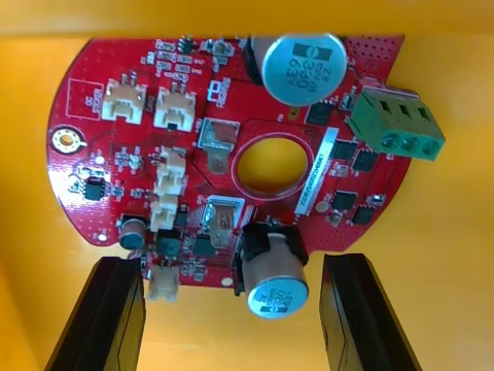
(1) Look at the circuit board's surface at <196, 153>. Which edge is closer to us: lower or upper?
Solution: upper
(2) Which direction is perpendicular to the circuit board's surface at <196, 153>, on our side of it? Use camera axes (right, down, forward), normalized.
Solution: [0.14, 0.65, -0.75]
